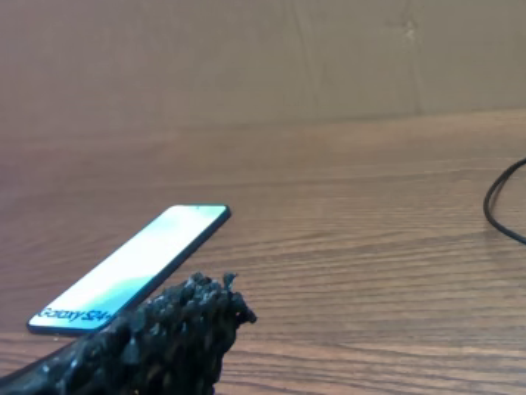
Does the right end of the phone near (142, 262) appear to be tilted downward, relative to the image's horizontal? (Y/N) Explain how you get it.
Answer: Ends: right (221, 199); left (42, 342)
Result: N
